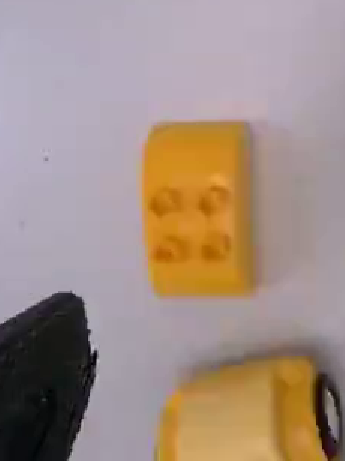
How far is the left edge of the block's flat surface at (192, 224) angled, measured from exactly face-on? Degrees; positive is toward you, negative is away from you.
-18

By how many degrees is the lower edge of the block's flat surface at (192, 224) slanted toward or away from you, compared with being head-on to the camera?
16° away

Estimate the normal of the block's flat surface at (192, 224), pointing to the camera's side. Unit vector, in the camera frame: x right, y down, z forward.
[-0.33, 0.26, -0.91]

